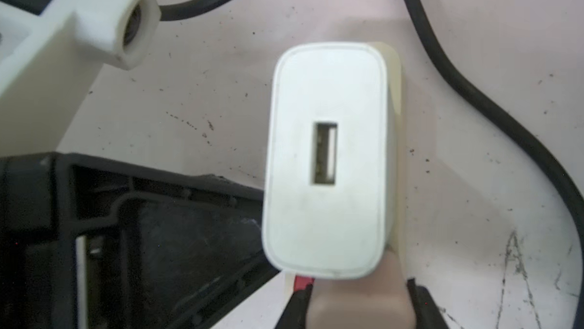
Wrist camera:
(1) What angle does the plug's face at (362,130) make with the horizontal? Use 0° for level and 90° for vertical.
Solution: 1°
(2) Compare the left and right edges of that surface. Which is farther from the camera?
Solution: left
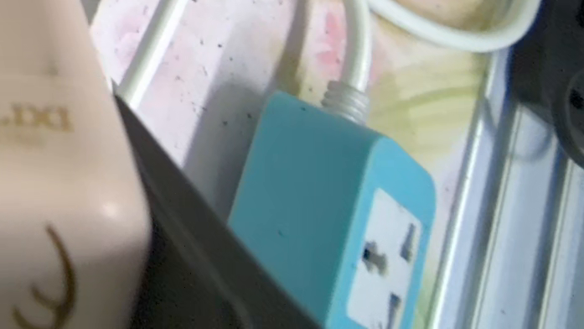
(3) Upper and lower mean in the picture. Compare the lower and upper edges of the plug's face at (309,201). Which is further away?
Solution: upper
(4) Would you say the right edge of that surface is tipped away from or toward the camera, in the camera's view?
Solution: toward
